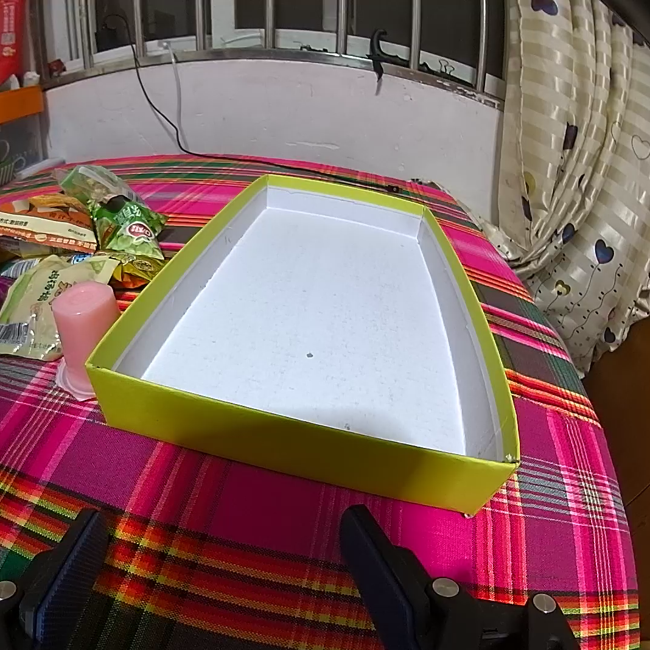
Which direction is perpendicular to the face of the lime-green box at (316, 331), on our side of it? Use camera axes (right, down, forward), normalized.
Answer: (0.17, -0.80, -0.57)
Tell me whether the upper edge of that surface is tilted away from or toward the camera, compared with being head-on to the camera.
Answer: Away
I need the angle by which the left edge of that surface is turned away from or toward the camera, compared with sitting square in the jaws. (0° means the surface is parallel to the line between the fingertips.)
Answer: 1 deg away
